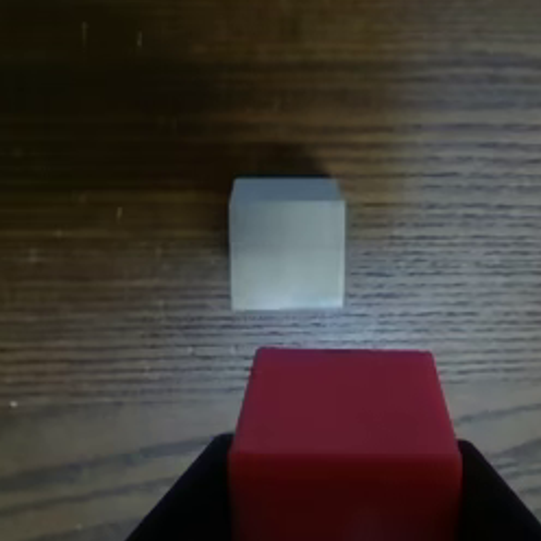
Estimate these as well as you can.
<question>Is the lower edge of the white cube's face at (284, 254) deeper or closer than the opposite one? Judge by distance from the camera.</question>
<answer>deeper</answer>
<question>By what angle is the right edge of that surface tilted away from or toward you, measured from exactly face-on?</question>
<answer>away by 2°</answer>
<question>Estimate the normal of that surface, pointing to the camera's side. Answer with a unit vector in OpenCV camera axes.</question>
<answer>[0.01, 0.34, -0.94]</answer>
